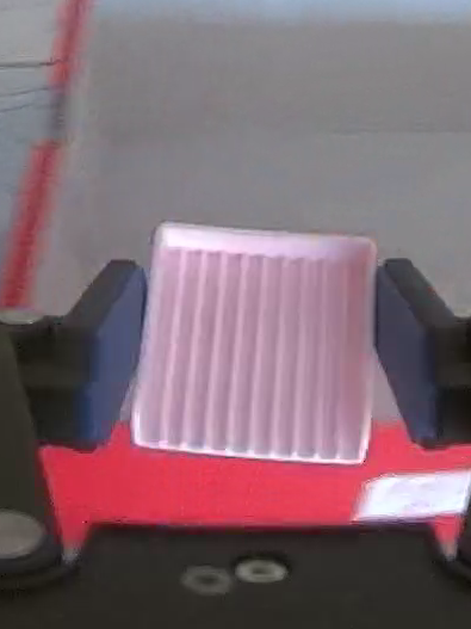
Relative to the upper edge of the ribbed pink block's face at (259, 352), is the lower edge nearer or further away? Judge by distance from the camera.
Nearer.
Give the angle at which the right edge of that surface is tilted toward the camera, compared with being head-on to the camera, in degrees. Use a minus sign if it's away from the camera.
-1
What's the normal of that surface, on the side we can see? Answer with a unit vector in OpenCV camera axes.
x=0.00, y=-0.32, z=-0.95
